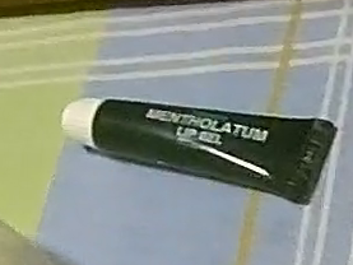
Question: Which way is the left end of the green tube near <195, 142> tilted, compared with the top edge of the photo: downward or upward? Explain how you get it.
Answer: Ends: left <62, 119>; right <330, 167>
Result: upward

